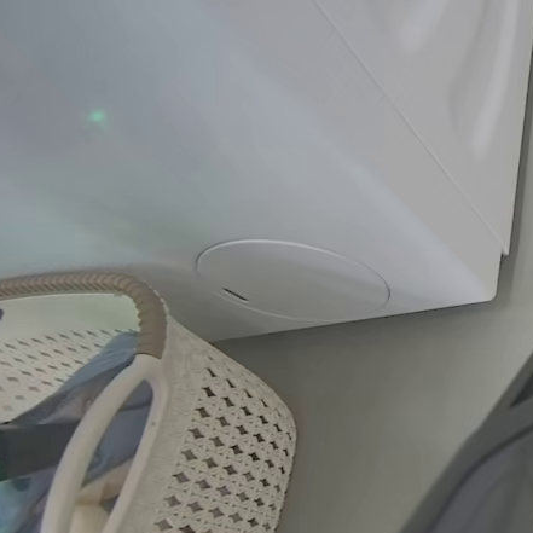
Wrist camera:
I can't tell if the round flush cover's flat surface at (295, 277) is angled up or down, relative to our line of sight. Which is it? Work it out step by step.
Normal (right, down, forward): x=-0.26, y=0.85, z=-0.46
Result: Down.
